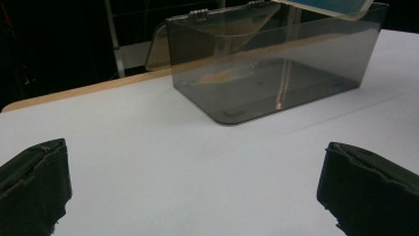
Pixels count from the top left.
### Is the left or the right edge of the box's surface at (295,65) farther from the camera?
Right

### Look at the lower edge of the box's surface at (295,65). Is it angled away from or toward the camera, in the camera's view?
Away

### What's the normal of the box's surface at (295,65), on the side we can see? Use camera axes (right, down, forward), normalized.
x=0.48, y=0.43, z=-0.77

